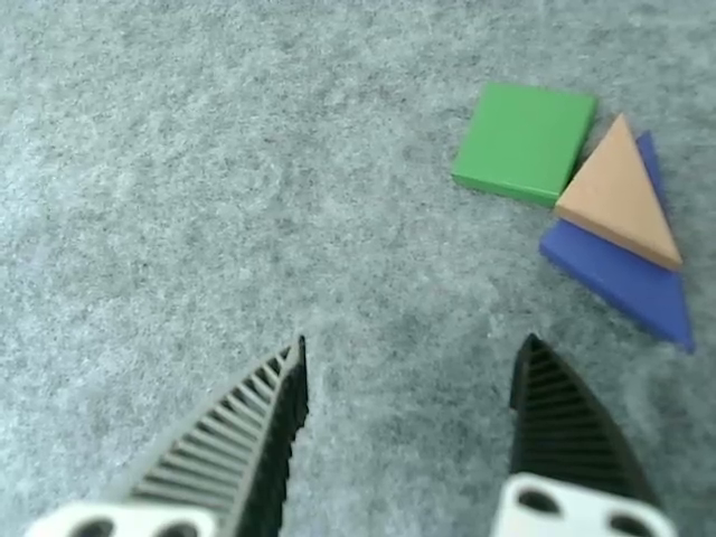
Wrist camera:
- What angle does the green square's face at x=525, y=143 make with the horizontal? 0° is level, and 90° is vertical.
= 2 degrees
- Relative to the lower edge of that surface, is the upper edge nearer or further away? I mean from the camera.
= Further away
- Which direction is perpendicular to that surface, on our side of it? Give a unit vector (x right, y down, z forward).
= x=-0.28, y=-0.30, z=-0.91
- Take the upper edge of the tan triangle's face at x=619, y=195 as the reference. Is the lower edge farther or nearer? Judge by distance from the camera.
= Nearer
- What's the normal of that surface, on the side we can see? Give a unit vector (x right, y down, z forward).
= x=-0.28, y=-0.33, z=-0.90
